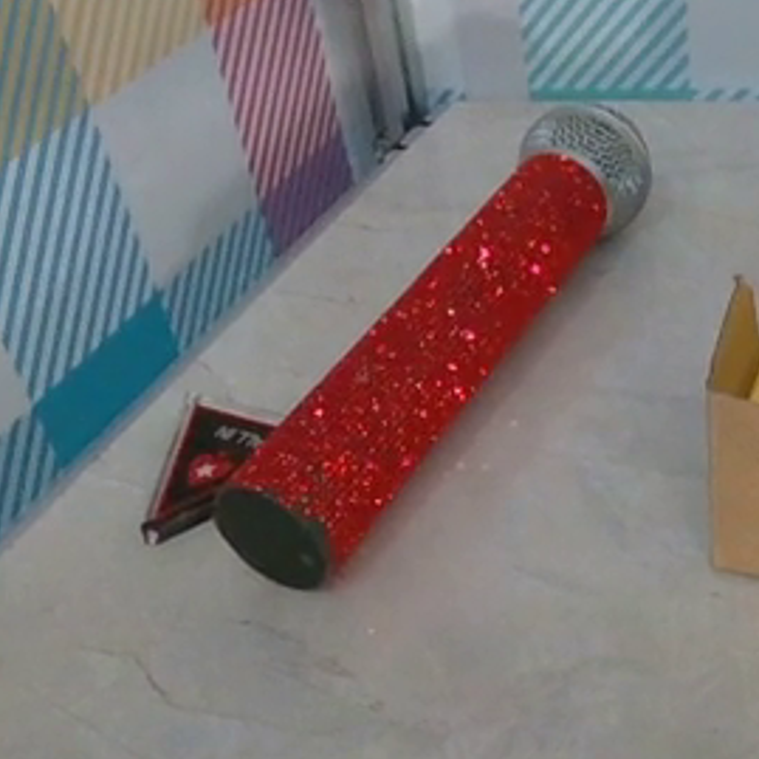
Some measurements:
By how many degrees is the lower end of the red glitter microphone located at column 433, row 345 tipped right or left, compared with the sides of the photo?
Left by 39 degrees.

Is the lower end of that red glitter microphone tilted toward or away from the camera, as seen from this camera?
Toward the camera.

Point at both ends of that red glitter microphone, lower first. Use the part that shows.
column 251, row 566 and column 622, row 115

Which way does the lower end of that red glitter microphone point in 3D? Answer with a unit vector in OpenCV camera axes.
(-0.51, 0.60, -0.62)

